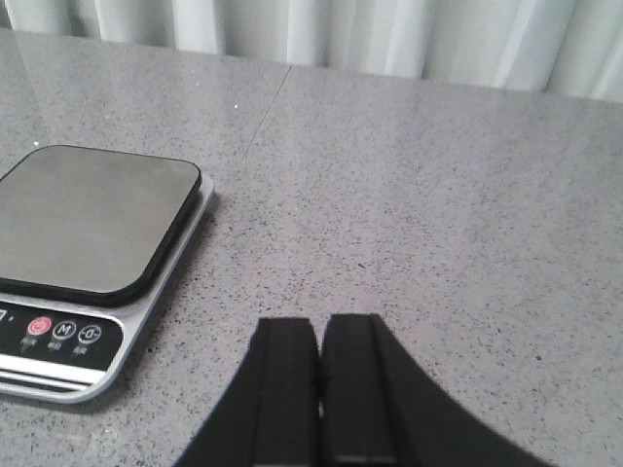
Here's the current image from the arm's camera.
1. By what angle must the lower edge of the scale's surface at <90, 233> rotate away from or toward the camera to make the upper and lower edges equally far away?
turn it away from the camera by 50 degrees
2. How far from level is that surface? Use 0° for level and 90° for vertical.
1 degree
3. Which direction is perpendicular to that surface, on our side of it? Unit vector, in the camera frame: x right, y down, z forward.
(0.06, -0.74, -0.67)
